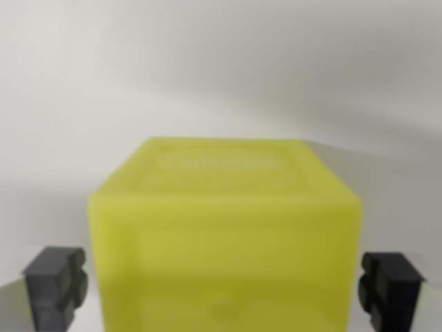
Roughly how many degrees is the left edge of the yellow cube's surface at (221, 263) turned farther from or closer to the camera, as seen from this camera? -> farther by 1°
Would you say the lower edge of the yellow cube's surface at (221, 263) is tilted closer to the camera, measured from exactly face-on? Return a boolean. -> false
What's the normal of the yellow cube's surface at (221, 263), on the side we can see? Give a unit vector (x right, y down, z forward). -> (-0.02, 0.27, -0.96)
